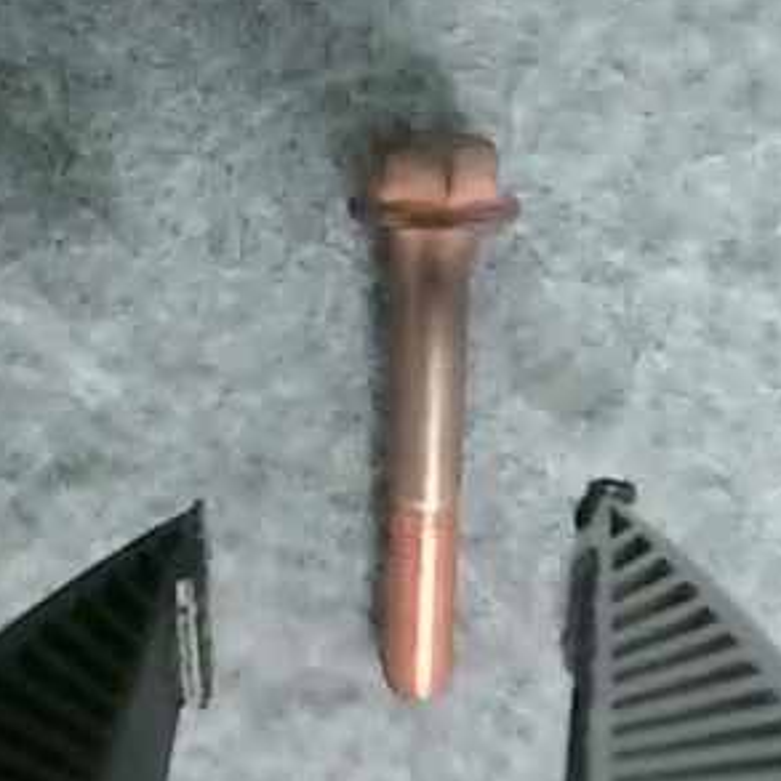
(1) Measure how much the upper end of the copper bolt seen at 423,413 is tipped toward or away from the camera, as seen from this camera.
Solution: toward by 17 degrees
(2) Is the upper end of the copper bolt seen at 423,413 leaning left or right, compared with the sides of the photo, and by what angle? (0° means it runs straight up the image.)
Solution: right by 2 degrees
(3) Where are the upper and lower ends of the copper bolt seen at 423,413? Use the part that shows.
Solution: 434,134 and 412,697
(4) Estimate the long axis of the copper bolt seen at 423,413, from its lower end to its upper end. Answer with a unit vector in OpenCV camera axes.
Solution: (0.03, -0.97, -0.26)
